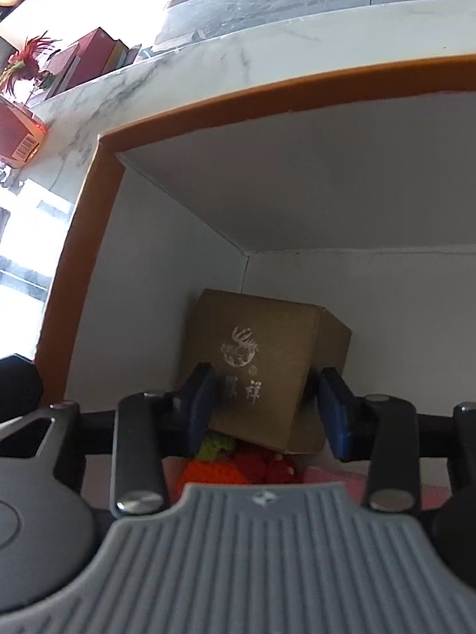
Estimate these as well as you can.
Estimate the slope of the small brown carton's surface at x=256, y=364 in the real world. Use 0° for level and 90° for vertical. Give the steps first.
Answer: Normal (right, down, forward): [-0.51, -0.26, -0.82]
Up: [-0.50, -0.27, -0.82]
Result: 1°
